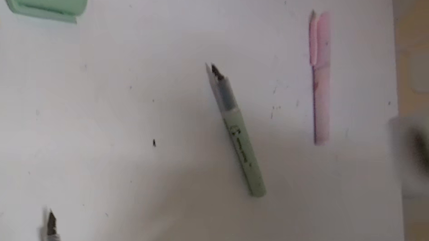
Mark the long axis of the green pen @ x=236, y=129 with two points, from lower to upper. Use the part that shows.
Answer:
x=260, y=196 and x=211, y=61
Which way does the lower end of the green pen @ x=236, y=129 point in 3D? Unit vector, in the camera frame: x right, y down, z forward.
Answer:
[0.38, 0.91, 0.18]
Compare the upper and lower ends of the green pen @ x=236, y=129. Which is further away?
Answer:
Lower
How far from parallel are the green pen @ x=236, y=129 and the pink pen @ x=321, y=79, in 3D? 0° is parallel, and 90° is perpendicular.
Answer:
31°
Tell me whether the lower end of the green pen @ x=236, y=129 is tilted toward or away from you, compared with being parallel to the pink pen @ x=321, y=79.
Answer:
Away
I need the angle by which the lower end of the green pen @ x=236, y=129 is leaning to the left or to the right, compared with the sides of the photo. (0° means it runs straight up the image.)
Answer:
Right by 20°
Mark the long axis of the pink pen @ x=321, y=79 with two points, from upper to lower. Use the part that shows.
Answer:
x=319, y=9 and x=322, y=143
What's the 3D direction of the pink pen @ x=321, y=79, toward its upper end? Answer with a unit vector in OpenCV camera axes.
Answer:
[-0.11, -0.95, 0.28]
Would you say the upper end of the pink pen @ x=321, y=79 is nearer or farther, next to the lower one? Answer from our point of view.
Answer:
Farther
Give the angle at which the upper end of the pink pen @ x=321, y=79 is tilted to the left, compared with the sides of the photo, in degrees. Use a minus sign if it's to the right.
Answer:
1
